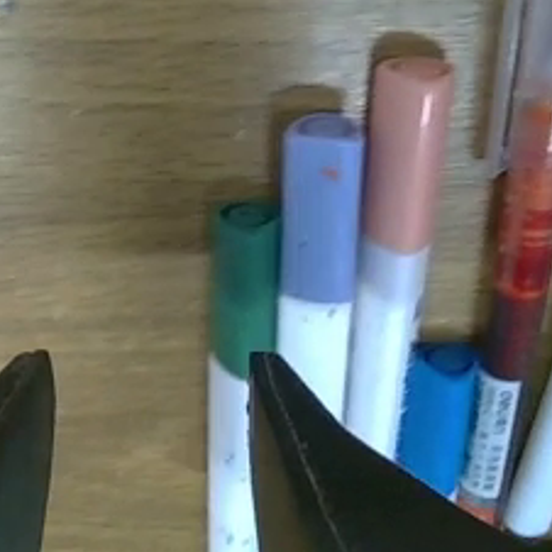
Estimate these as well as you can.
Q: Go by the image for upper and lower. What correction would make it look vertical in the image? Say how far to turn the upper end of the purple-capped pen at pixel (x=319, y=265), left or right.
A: Turn it left by 2°
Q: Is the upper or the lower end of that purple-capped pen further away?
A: Lower
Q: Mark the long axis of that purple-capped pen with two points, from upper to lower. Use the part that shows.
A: (x=325, y=113) and (x=313, y=417)
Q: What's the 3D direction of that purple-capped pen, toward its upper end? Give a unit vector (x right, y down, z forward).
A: [0.01, -0.85, -0.52]
